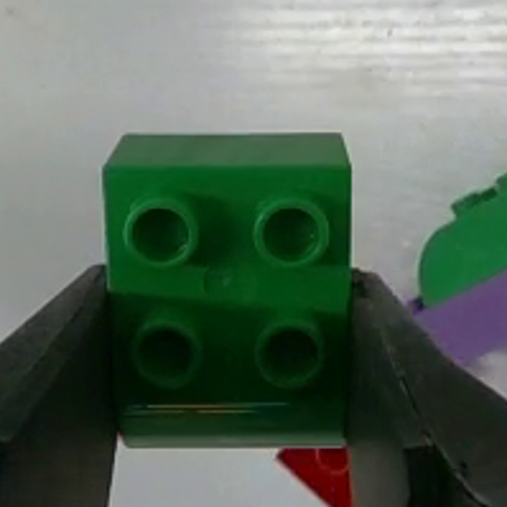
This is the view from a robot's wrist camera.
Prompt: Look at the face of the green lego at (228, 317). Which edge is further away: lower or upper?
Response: Lower

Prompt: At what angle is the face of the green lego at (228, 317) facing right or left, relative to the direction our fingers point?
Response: 1 deg left

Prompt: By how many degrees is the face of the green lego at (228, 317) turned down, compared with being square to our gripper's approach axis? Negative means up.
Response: -37

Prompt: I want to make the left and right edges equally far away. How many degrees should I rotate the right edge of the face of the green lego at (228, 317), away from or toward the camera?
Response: Turn it 4 deg away from the camera

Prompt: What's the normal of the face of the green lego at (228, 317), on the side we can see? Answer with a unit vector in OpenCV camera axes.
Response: [-0.04, 0.30, -0.95]

